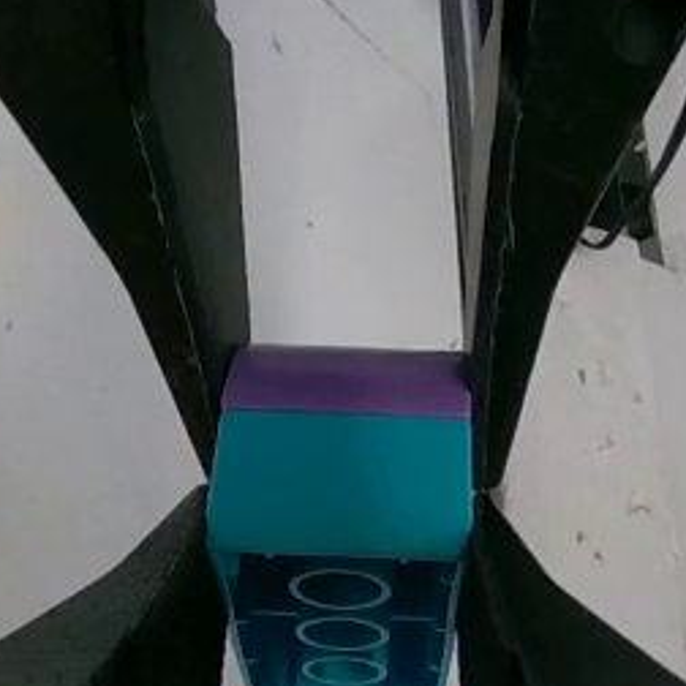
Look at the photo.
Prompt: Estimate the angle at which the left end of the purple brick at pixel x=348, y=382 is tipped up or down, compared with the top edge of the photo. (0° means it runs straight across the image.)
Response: up by 2 degrees

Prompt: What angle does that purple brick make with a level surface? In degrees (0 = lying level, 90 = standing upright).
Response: 25 degrees

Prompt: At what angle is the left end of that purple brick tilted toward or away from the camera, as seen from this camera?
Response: away from the camera by 3 degrees

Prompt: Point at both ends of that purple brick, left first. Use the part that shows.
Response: x=225, y=378 and x=470, y=386

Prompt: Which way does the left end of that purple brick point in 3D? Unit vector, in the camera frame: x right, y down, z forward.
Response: x=-1.00, y=-0.03, z=0.06

